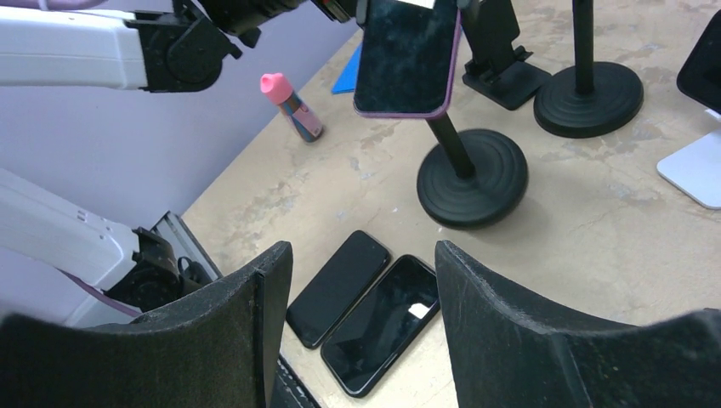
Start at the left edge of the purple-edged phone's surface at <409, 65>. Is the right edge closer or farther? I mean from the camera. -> closer
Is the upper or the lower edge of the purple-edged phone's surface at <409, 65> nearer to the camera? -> the lower edge
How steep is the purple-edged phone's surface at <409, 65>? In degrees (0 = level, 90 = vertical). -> 28 deg
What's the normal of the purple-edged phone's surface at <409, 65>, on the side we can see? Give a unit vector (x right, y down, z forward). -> [-0.42, -0.10, -0.90]
